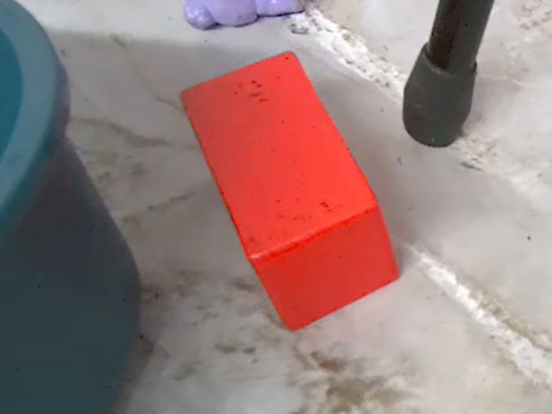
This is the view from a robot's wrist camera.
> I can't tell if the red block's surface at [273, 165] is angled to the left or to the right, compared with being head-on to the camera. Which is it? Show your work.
Normal (right, down, forward): [-0.29, -0.62, -0.73]
Result: Left.
